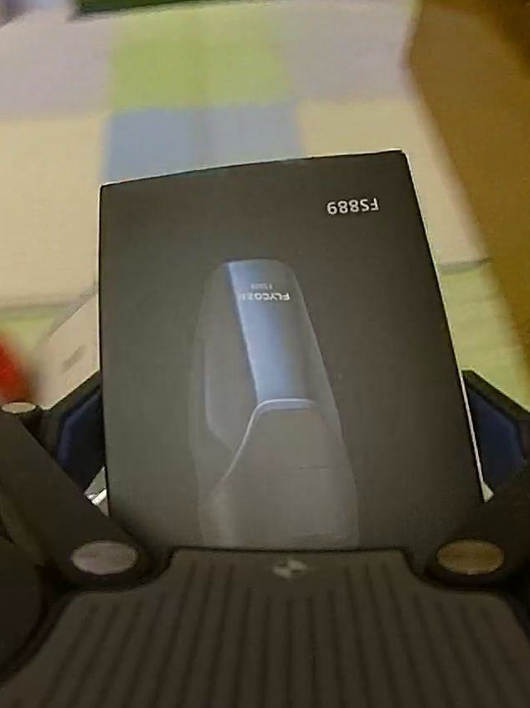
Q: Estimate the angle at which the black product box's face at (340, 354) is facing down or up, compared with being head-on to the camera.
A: up by 16 deg
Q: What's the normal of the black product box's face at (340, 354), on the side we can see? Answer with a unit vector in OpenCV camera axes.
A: x=-0.04, y=-0.28, z=-0.96
